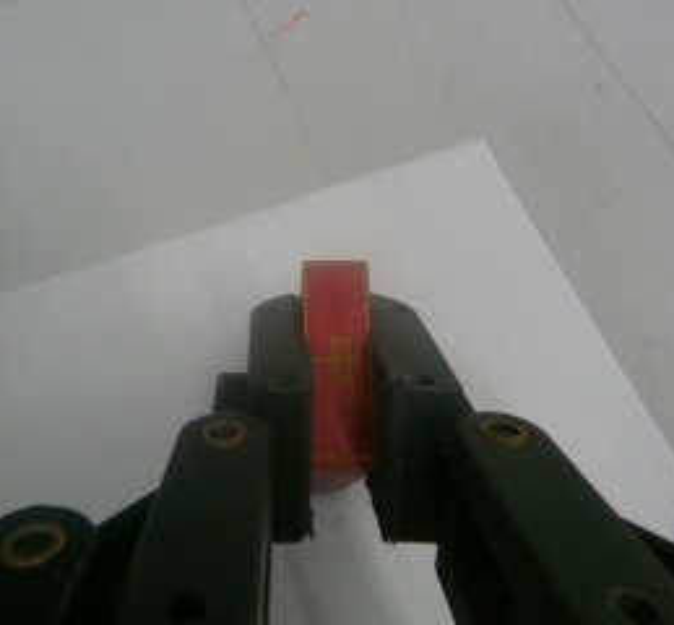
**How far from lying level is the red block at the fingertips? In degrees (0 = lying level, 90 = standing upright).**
5 degrees

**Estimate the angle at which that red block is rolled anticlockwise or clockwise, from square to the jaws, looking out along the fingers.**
3 degrees anticlockwise

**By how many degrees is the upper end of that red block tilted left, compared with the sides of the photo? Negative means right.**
4

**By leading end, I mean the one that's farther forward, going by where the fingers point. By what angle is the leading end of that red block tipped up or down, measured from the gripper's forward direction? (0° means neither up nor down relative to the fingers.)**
56 degrees up

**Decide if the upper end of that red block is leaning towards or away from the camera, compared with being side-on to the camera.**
away from the camera

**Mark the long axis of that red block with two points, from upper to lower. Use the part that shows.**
[333, 260] and [348, 490]

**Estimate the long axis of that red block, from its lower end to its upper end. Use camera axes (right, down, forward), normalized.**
(-0.06, -0.95, 0.29)

